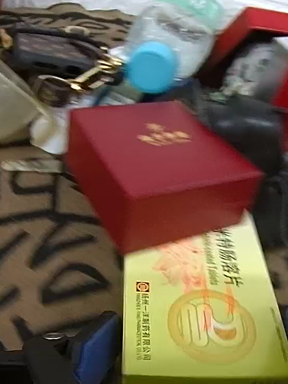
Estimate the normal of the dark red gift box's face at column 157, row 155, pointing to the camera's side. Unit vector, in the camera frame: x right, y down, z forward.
(0.10, -0.77, -0.63)
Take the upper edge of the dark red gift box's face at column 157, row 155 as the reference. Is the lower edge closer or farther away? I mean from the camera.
closer
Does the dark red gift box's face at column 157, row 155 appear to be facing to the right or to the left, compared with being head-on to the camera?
right
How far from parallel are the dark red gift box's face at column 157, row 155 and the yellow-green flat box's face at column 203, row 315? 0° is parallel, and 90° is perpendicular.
5°
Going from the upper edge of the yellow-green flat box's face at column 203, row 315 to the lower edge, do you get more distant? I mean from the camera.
nope
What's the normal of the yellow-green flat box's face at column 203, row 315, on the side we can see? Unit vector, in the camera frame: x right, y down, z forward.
(0.06, -0.72, -0.69)
